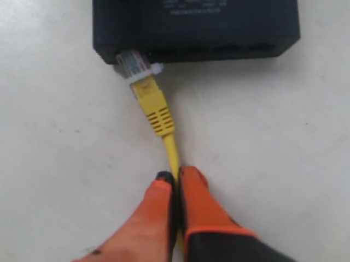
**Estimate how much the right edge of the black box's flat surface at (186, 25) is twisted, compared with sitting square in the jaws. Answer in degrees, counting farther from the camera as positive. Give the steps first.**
Normal (right, down, forward): (0.01, 0.03, -1.00)
Line between the fingertips: (1.00, 0.02, 0.02)
Result: -1

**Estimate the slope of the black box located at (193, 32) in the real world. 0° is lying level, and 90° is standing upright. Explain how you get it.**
Ends: left (92, 26); right (299, 38)
Axis, right to left (right, down, forward): (-1.00, -0.03, -0.08)
Up: (0.04, -0.02, -1.00)
Result: 3 deg

